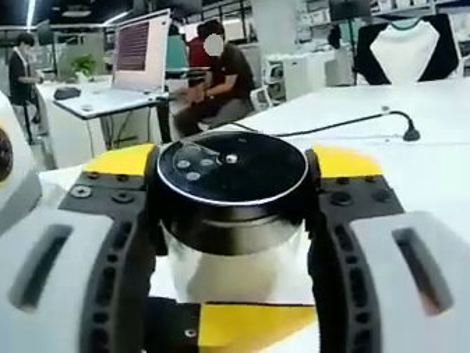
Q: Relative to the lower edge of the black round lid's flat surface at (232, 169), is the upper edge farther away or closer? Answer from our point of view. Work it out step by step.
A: Normal (right, down, forward): [0.01, -0.79, -0.61]
Result: Farther away.
